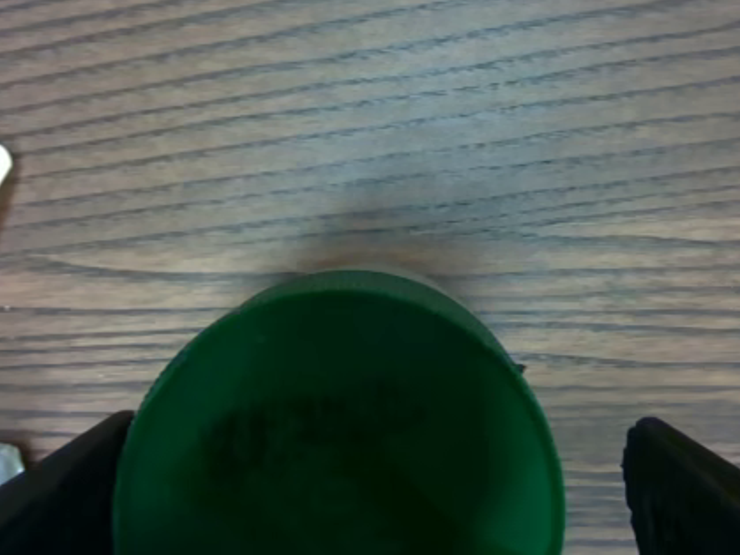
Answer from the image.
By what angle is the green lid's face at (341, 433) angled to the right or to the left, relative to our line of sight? 5 degrees left
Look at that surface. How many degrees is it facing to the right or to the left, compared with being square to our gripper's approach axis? 2 degrees right
